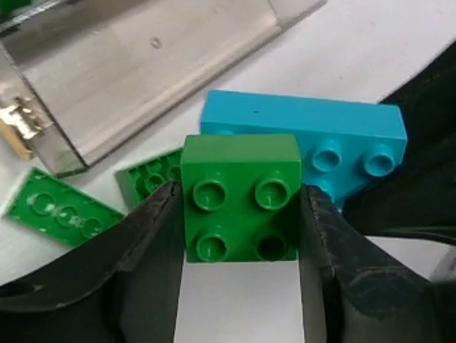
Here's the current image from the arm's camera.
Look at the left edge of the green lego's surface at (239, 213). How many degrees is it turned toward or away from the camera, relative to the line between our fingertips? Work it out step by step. Normal (right, down, forward): (-0.03, 0.37, -0.93)
Line between the fingertips: (1.00, 0.00, -0.07)
Result: 2 degrees toward
